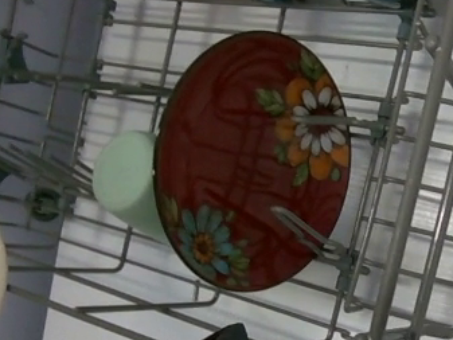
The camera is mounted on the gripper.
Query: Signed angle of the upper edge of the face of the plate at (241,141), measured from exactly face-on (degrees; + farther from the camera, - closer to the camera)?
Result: -3
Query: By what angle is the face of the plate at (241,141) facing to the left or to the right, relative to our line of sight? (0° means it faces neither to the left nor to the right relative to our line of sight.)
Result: 39° right
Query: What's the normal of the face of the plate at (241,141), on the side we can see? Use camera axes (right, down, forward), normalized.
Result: [0.61, 0.07, -0.79]
